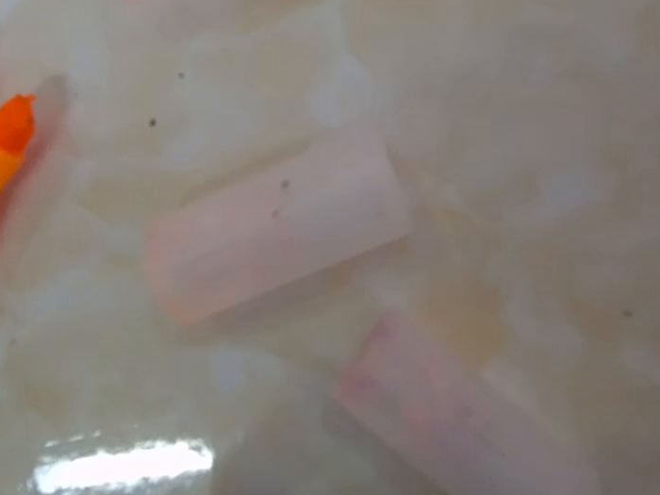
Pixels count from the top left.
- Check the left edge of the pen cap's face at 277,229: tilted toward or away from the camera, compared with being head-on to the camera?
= away from the camera
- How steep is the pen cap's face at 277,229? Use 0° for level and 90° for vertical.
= 0 deg
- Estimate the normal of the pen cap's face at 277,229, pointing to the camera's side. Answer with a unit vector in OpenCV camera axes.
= x=-0.09, y=0.14, z=-0.99
